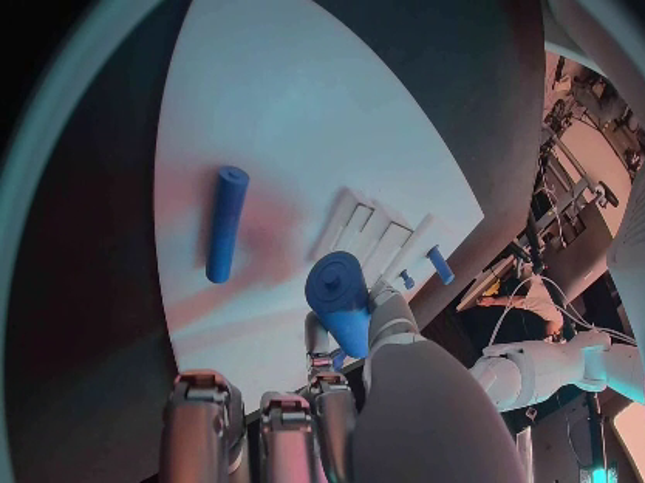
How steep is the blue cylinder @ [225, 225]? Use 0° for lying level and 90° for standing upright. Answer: 0 degrees
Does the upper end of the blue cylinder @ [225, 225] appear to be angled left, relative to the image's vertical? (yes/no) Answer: no
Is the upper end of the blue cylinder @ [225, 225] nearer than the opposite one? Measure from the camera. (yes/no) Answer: yes
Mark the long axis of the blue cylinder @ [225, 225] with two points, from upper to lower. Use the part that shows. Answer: [236, 167] and [218, 282]
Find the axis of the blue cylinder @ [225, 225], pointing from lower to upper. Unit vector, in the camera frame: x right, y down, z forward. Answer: (0.44, -0.77, -0.46)
